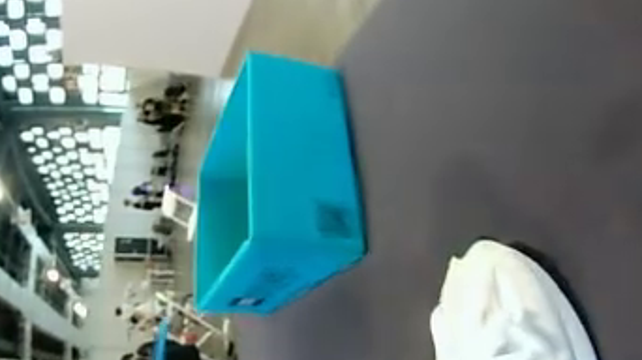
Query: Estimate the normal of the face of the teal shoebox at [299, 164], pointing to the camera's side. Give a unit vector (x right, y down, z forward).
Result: (0.44, -0.48, -0.76)
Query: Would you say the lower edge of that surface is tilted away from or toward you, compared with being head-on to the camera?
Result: Toward.
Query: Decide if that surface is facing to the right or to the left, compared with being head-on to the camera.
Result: Right.
